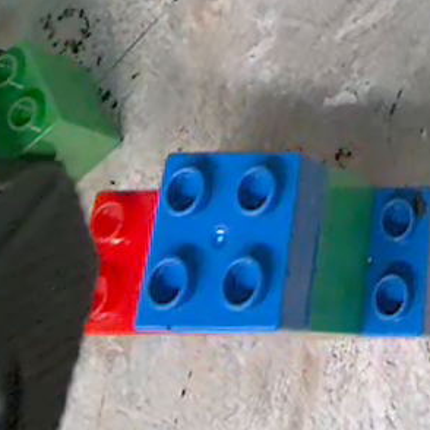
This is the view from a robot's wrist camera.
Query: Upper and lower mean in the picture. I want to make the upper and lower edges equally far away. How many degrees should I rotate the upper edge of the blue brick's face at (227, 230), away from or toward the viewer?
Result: Turn it toward the viewer by 3 deg
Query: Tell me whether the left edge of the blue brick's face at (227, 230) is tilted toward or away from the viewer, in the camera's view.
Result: Away
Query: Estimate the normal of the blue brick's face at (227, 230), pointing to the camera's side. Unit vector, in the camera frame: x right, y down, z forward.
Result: (-0.24, -0.06, -0.97)
